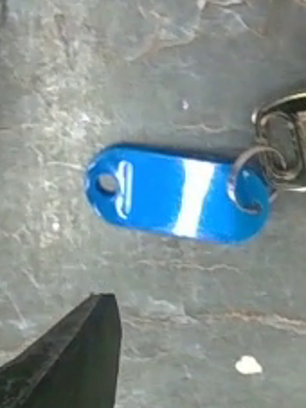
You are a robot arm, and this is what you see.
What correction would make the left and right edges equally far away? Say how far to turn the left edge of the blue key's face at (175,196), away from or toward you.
turn it toward me by 13°
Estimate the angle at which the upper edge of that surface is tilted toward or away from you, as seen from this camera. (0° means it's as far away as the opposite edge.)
toward by 14°
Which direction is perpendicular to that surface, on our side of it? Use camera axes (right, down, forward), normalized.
(-0.25, 0.24, -0.94)
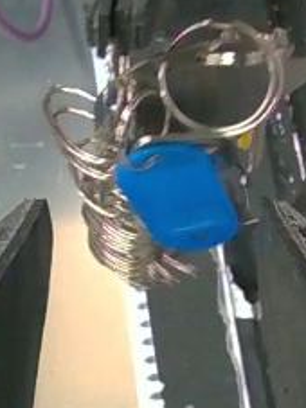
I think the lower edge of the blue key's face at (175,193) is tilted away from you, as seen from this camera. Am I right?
yep
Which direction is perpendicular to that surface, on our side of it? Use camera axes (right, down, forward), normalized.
(0.09, 0.67, -0.74)
